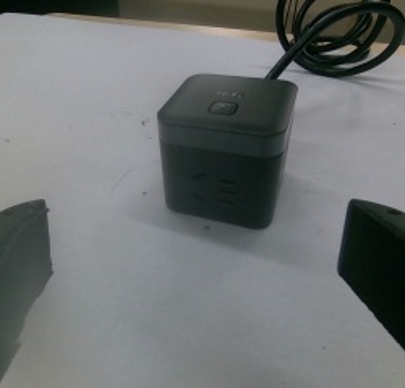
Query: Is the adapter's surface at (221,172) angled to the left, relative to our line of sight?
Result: yes
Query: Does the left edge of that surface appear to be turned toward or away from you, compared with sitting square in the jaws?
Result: away from me
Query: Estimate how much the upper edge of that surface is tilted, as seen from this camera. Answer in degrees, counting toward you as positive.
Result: 35
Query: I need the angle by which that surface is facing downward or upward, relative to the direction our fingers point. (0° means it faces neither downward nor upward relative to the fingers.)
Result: 23 deg downward
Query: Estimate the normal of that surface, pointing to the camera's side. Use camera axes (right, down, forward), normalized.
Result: [-0.29, 0.60, -0.74]
